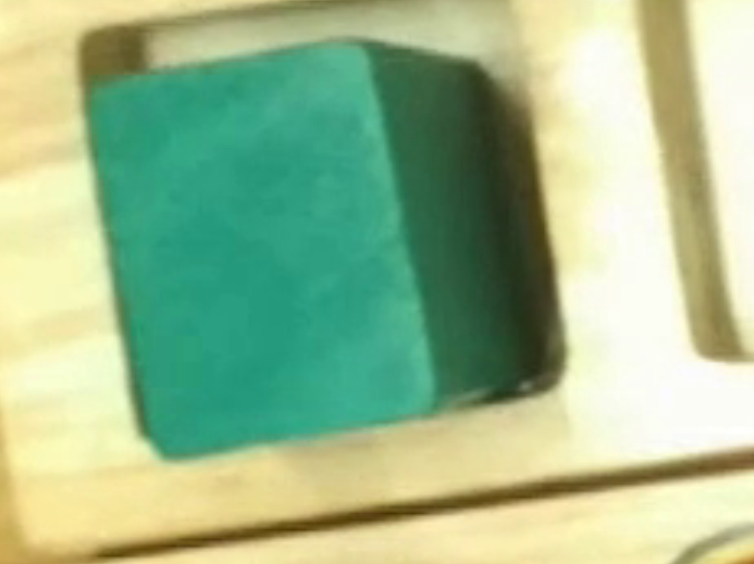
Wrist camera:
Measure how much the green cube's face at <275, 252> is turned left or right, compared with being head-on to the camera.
Left by 20 deg.
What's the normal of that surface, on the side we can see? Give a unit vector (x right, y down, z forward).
x=-0.31, y=0.03, z=-0.95
